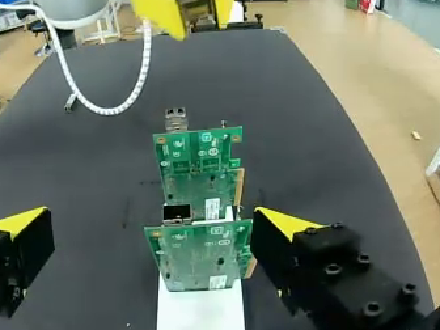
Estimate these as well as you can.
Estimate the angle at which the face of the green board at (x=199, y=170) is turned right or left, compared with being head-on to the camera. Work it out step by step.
Normal (right, down, forward): [0.13, 0.74, -0.66]
Result: Right by 7 degrees.
